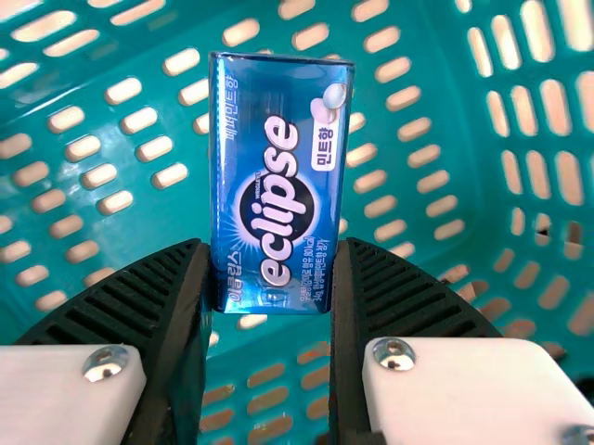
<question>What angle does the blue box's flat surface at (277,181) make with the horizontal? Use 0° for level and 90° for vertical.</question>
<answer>4 degrees</answer>
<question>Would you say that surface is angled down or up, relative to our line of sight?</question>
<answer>Down</answer>
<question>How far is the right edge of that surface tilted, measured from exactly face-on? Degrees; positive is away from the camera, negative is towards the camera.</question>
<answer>0</answer>
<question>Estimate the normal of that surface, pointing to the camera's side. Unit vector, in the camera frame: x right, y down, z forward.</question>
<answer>(0.05, 0.32, -0.95)</answer>
